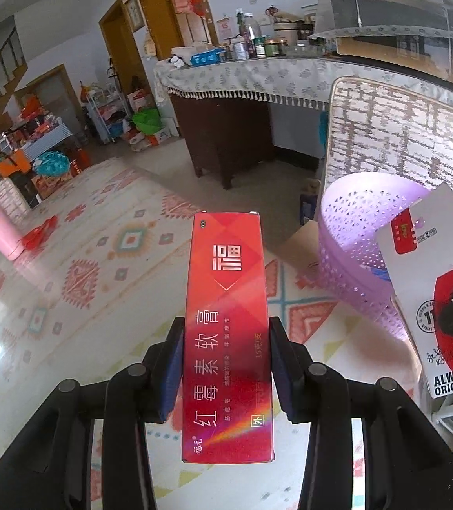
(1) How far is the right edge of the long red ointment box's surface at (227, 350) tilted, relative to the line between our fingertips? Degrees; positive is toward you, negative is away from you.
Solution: 0
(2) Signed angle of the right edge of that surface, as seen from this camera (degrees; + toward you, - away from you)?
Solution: -1
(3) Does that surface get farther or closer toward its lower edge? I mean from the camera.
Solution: Closer
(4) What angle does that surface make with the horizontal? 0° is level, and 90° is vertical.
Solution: 15 degrees
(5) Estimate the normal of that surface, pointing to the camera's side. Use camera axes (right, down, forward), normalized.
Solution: x=0.01, y=-0.53, z=-0.85
